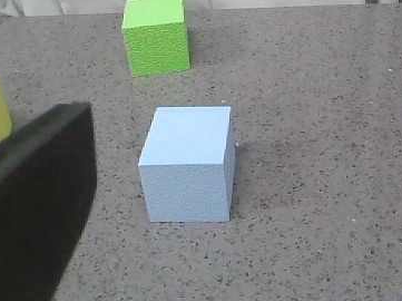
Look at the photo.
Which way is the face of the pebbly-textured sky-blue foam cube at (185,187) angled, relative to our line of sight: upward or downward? Downward
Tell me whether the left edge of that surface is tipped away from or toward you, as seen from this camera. Away from me
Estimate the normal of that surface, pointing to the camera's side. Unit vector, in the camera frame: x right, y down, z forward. (-0.12, 0.70, -0.71)
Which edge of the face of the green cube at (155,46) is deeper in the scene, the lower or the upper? The lower edge
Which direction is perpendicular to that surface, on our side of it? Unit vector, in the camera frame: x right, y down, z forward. (0.10, 0.71, -0.70)
